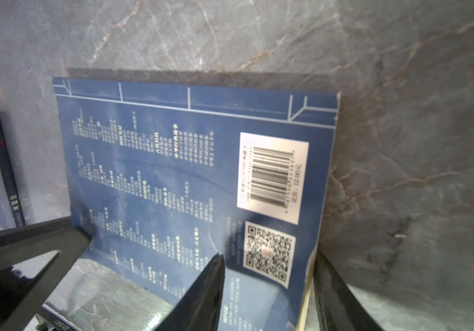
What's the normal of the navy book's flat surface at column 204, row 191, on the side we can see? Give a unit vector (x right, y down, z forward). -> x=-0.48, y=0.20, z=-0.85
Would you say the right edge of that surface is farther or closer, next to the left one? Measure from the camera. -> Closer
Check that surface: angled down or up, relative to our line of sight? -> Down
